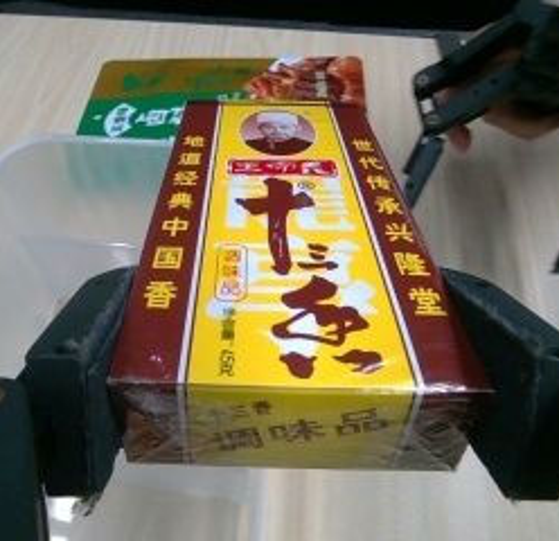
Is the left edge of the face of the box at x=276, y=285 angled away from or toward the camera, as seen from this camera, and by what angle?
6 degrees toward
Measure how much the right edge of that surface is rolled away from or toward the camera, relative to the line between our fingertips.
2 degrees away
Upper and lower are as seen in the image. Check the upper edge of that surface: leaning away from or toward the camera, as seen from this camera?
Away
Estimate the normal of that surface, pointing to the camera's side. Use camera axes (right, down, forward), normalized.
x=0.08, y=-0.75, z=-0.66
